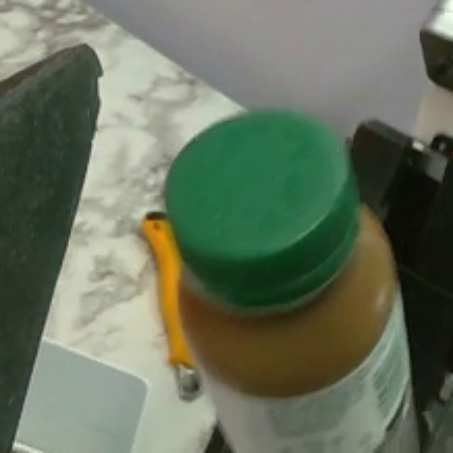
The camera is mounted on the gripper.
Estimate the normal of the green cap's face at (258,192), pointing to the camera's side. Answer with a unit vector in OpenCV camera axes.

x=-0.19, y=-0.52, z=-0.83

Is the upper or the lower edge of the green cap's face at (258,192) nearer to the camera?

lower

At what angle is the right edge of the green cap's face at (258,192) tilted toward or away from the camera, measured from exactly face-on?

toward by 11°

